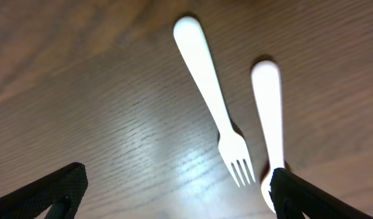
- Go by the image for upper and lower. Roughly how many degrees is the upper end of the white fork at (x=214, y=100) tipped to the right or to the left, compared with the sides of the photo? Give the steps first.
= Ends: upper (x=181, y=18); lower (x=246, y=184)
Result: 21° left
